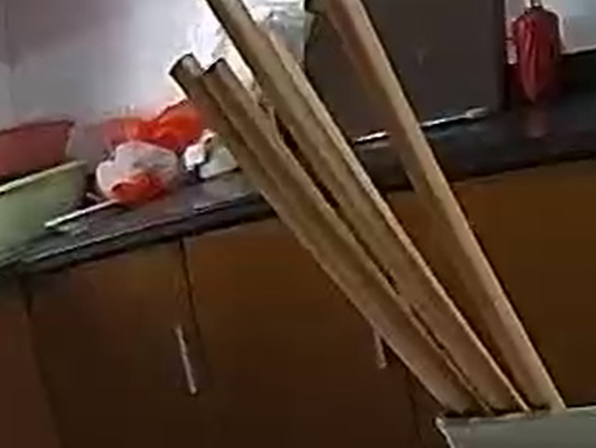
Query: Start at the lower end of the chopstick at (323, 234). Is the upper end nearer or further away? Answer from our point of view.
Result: Nearer
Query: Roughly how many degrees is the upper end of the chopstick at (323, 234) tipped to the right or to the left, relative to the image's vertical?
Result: 37° left
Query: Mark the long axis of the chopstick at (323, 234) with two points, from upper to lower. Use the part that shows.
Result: (189, 49) and (467, 416)
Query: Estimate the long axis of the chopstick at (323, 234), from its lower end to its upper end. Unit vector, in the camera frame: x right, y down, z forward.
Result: [-0.63, -0.76, -0.13]
